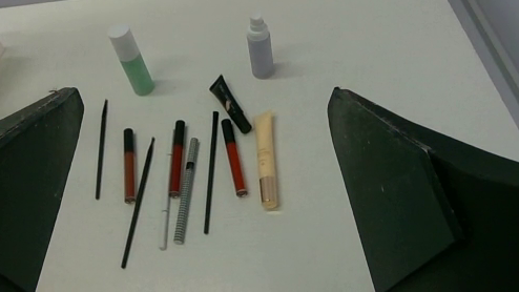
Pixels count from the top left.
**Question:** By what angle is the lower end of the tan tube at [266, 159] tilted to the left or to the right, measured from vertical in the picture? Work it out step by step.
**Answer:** Ends: lower [270, 210]; upper [263, 112]
Result: 4 degrees right

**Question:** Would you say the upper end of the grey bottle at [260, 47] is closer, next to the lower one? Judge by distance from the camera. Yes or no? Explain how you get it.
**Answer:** Ends: upper [256, 16]; lower [264, 79]
Axis, lower to upper (right, down, forward): [-0.09, -0.58, -0.81]
Result: yes

